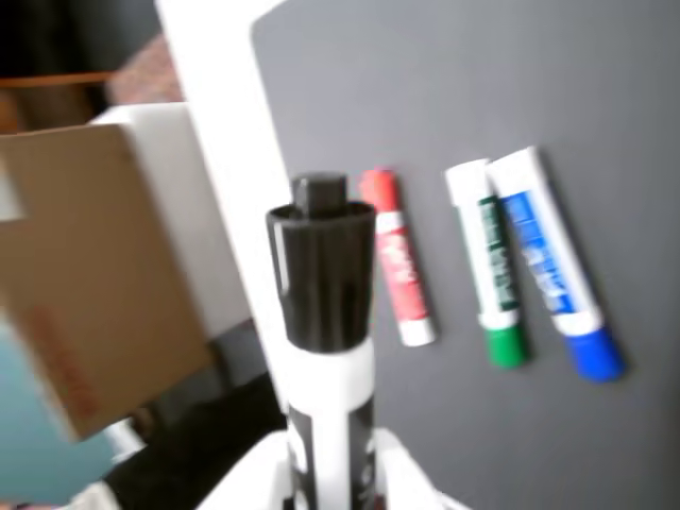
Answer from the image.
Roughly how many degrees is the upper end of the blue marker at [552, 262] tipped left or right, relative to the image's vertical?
Left by 23 degrees
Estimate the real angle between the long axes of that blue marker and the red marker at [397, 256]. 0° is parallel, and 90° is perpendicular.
15 degrees
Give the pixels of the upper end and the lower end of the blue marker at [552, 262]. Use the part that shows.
[506, 155] and [603, 381]
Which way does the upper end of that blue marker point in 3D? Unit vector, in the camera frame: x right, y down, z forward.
[-0.43, -0.90, -0.06]
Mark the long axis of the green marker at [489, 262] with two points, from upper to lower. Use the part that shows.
[468, 162] and [511, 367]
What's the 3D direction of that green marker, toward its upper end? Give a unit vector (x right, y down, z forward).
[-0.29, -0.93, -0.21]
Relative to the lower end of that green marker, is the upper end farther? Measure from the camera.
No
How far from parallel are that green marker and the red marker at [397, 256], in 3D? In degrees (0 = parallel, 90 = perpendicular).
2 degrees
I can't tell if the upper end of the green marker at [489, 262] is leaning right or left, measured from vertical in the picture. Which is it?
Left
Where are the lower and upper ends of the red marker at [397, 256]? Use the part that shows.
[418, 345] and [377, 168]
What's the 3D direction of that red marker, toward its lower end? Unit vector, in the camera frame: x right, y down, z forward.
[0.25, 0.94, 0.24]
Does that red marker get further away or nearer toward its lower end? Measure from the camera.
Further away
